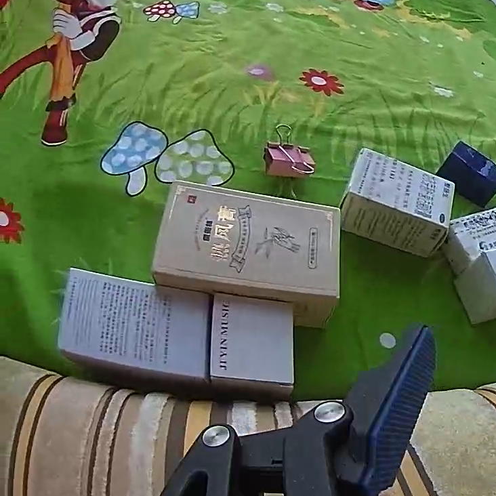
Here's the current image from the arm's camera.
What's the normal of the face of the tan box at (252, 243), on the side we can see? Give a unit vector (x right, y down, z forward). (0.03, -0.45, -0.89)
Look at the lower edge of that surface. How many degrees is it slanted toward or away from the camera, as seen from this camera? Toward by 27 degrees
